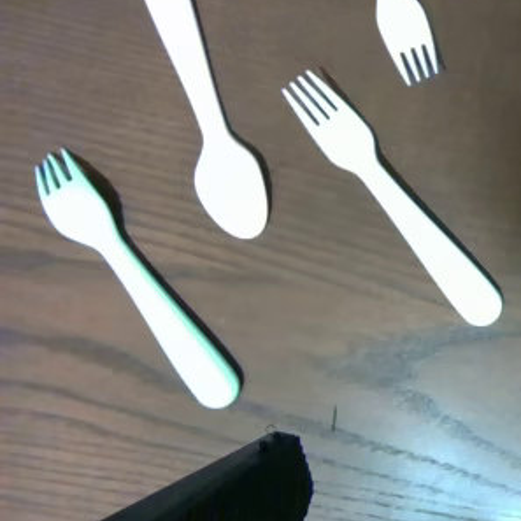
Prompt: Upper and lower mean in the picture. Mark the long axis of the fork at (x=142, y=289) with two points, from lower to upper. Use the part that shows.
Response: (x=231, y=402) and (x=38, y=158)

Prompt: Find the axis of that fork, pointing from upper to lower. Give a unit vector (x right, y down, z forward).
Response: x=0.55, y=0.79, z=-0.28

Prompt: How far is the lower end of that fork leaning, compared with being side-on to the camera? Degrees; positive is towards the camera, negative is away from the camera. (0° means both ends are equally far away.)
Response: 20

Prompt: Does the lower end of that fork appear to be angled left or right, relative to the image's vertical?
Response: right

